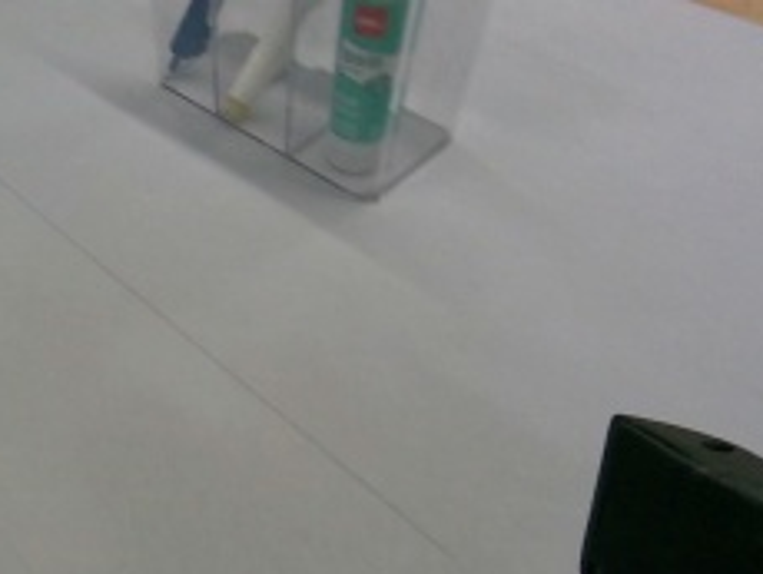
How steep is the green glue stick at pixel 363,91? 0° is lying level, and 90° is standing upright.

88 deg

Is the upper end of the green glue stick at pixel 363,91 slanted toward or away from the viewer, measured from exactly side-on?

Toward the viewer

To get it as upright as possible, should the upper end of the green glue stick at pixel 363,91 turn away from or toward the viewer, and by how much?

Turn it 1 deg away from the viewer

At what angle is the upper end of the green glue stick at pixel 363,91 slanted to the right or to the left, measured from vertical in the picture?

7 deg to the right

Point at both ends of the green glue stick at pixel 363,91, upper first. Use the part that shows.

374,1 and 353,173

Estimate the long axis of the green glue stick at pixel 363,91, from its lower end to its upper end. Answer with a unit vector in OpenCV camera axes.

(0.11, -0.65, -0.75)

